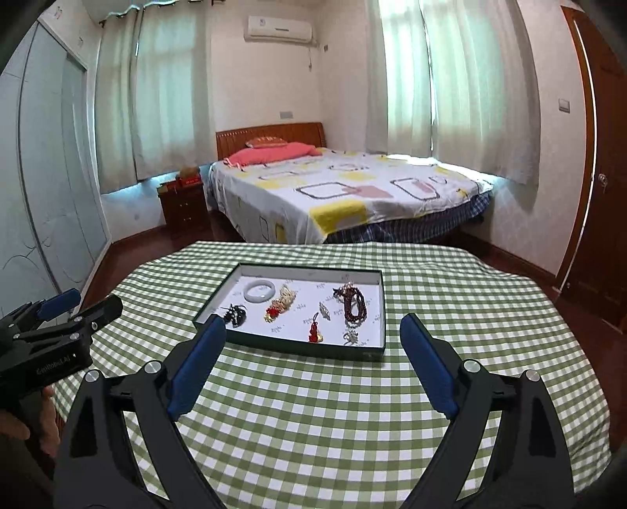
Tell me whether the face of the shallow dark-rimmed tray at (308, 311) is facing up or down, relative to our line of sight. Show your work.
Normal (right, down, forward): x=-0.06, y=-0.87, z=-0.49
Result: up
